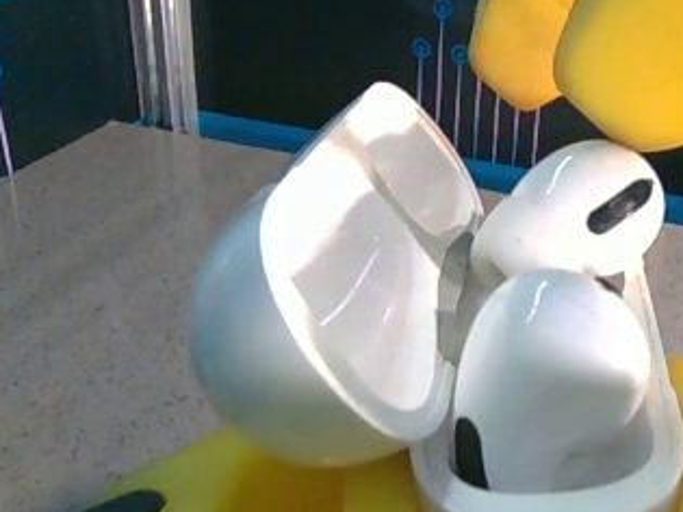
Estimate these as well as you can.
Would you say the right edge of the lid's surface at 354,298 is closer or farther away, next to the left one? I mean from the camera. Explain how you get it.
Normal (right, down, forward): [0.67, -0.56, -0.48]
Result: farther away
